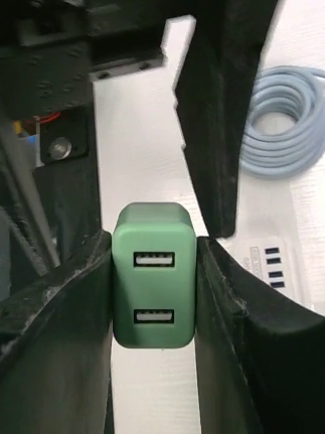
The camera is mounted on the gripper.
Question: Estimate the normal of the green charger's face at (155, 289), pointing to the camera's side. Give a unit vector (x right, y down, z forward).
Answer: (0.04, 0.18, -0.98)

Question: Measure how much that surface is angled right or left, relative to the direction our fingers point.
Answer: Right by 3 degrees

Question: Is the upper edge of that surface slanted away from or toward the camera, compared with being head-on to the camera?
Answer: Toward

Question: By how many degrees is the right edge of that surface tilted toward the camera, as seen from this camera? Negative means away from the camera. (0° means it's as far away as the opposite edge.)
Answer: -1

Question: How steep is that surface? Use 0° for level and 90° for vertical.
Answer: 29 degrees

